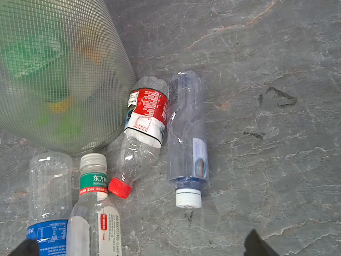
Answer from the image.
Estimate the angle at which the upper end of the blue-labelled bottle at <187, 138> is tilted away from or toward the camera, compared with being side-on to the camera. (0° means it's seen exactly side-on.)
21° away
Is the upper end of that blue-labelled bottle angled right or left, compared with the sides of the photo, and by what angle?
1° left
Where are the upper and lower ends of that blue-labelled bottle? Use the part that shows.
<186, 71> and <188, 208>
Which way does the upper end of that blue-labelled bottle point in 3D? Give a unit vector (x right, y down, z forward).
[0.01, -0.93, 0.37]
